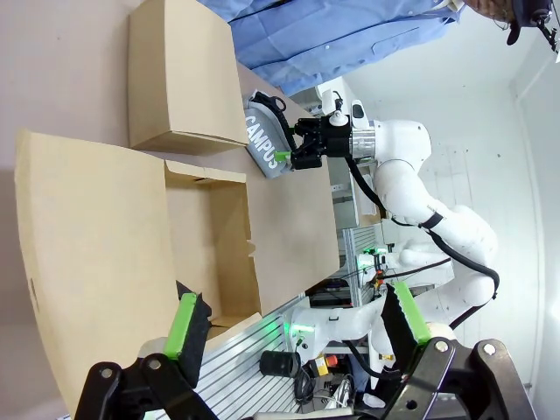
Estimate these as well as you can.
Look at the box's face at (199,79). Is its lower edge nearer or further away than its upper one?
Nearer
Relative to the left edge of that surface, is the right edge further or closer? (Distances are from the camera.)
Further
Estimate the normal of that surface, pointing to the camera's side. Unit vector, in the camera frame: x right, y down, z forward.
[0.88, -0.13, -0.47]
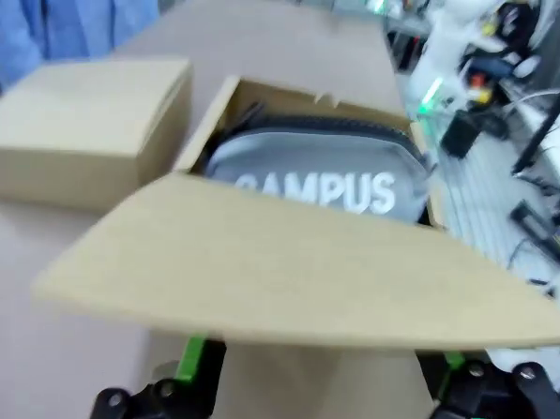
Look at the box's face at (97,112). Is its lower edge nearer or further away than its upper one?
Nearer
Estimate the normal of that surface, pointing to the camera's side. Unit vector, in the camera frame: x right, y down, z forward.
[0.14, -0.62, -0.77]
